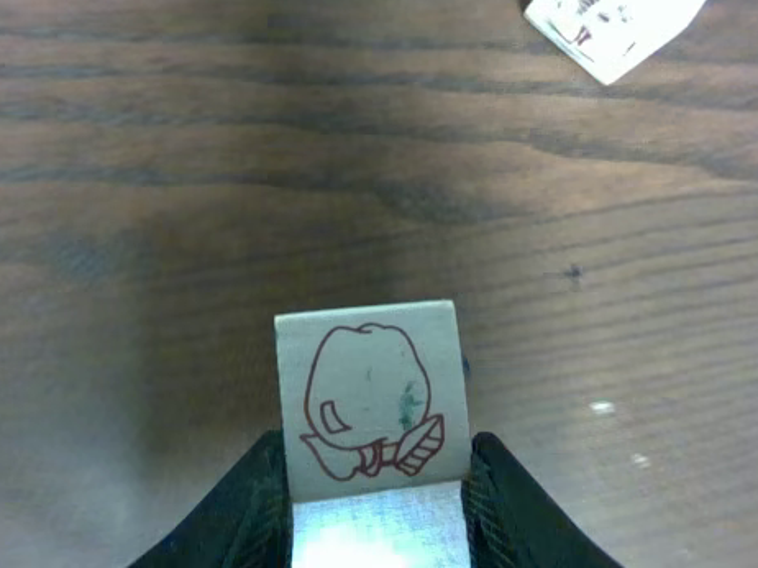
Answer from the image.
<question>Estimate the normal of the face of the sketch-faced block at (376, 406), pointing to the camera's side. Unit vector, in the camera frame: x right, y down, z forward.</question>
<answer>(0.15, -0.14, -0.98)</answer>
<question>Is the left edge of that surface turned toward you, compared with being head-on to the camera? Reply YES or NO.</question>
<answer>YES</answer>
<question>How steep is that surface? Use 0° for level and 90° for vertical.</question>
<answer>4 degrees</answer>
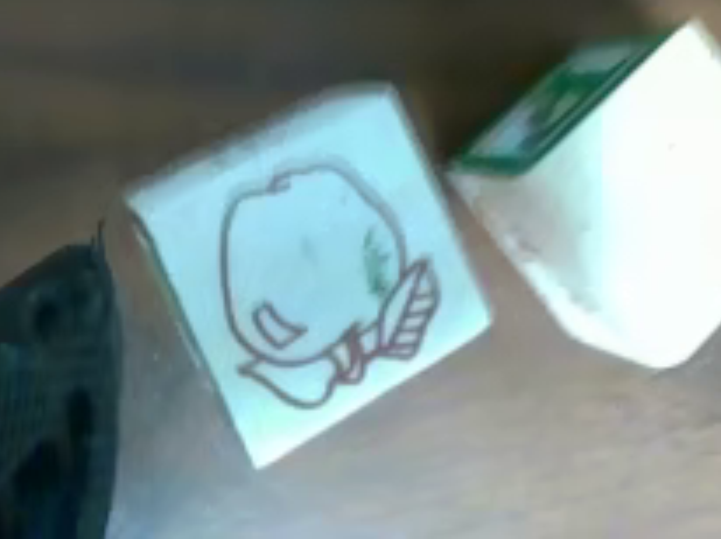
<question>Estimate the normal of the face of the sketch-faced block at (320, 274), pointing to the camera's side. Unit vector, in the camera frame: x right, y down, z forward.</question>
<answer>(0.27, 0.13, -0.95)</answer>
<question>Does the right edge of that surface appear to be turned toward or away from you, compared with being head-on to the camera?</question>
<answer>away from me</answer>
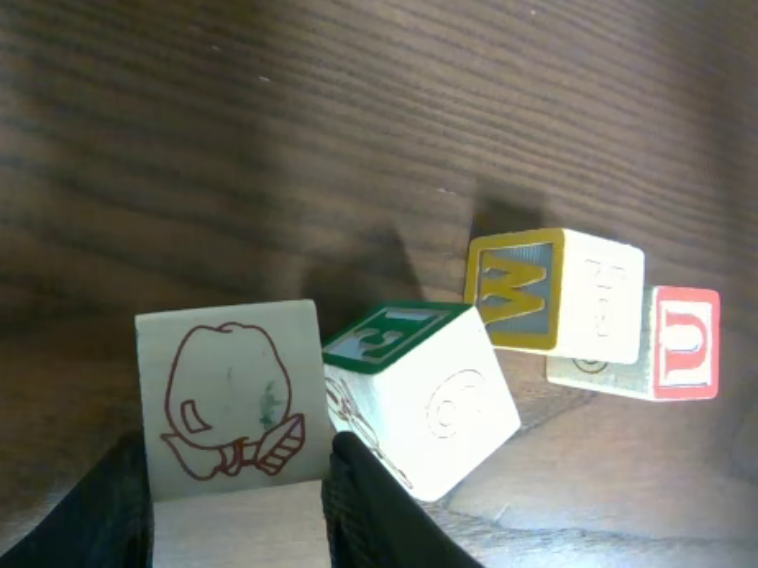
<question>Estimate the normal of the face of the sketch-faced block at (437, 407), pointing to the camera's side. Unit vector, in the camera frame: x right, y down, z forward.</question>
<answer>(0.60, 0.02, -0.80)</answer>
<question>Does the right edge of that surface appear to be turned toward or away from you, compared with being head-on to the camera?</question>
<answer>away from me</answer>
